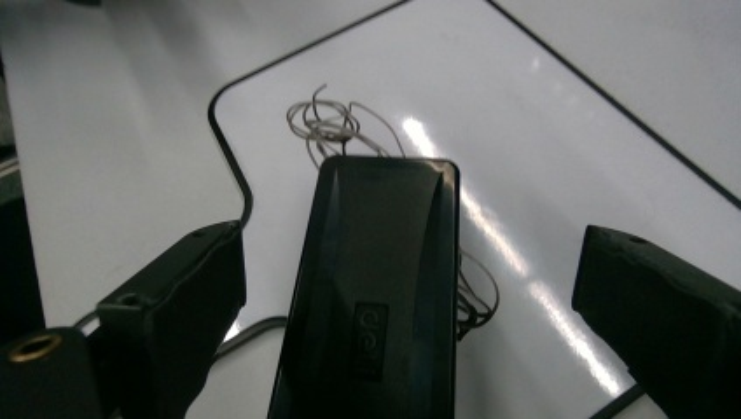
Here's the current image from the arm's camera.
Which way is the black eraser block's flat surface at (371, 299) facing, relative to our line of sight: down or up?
Up.
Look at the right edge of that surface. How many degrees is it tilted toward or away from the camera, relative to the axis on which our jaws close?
6° toward.
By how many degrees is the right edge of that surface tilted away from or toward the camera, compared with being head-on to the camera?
6° toward.
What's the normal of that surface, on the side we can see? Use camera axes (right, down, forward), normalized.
(-0.10, -0.44, -0.89)
